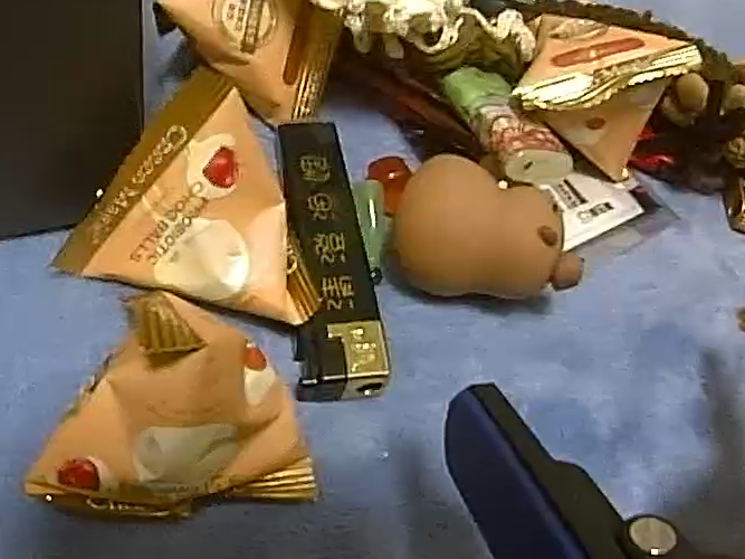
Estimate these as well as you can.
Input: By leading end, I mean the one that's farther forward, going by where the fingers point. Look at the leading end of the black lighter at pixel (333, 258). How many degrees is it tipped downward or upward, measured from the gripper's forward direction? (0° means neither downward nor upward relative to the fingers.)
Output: 36° upward
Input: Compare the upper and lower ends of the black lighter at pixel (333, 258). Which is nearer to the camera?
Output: The lower end
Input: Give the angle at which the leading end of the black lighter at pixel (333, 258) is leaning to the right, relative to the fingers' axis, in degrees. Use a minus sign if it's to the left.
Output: -3
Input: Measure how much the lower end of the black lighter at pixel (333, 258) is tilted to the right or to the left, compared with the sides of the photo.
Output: 11° to the right
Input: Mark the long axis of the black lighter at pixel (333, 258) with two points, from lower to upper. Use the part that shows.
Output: (357, 397) and (304, 120)
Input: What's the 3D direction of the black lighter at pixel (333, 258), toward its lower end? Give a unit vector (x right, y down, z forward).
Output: [0.19, 0.85, -0.50]
